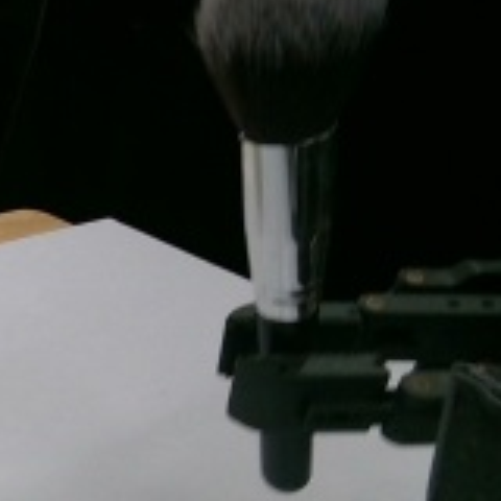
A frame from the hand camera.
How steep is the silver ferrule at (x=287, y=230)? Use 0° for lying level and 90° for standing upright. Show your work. Ends: lower (x=286, y=320); upper (x=288, y=135)
Axis, upper to lower (right, down, forward): [0.04, 0.80, 0.59]
Up: [0.25, -0.91, -0.31]
Result: 66°
